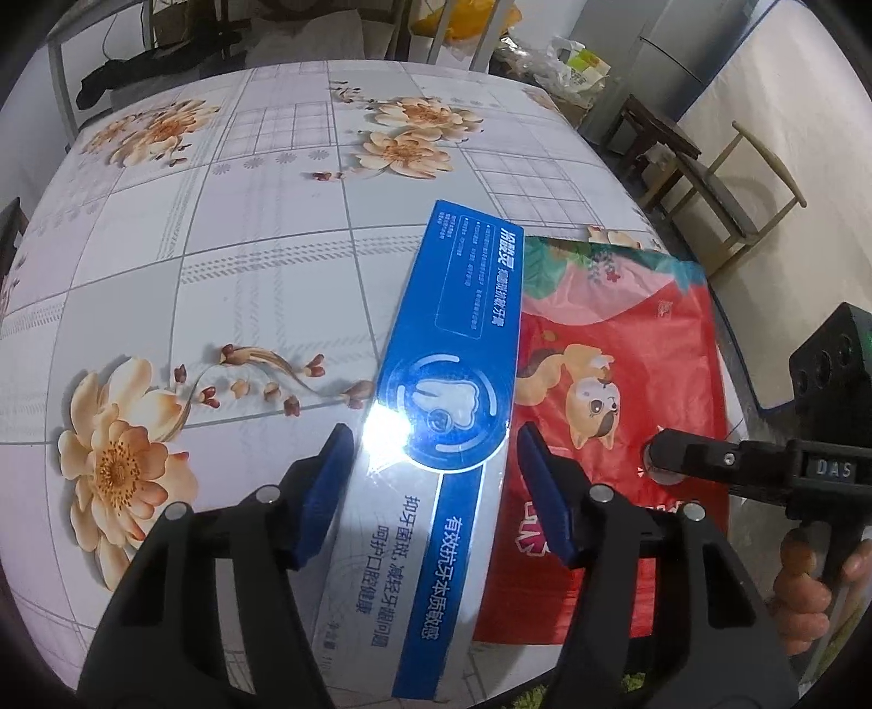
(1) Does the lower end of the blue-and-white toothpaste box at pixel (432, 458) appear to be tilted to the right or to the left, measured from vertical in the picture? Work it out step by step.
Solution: Ends: lower (382, 699); upper (478, 206)
Result: To the left
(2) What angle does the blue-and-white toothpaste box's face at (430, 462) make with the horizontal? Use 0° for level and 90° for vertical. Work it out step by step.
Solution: Normal (right, down, forward): (0.16, -0.48, -0.87)
Up: (0.22, -0.42, -0.88)
Result: 5°
